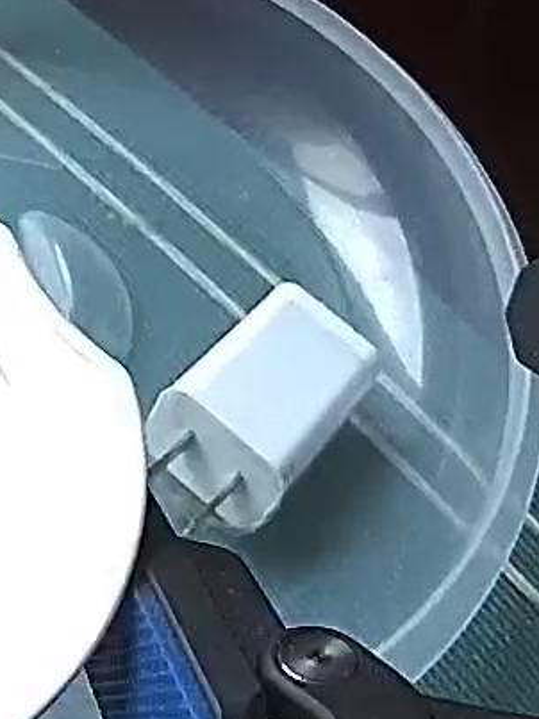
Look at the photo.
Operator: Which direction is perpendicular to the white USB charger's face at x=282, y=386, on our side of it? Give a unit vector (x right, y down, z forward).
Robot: [0.35, -0.60, -0.72]
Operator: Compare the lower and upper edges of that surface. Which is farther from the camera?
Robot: Upper.
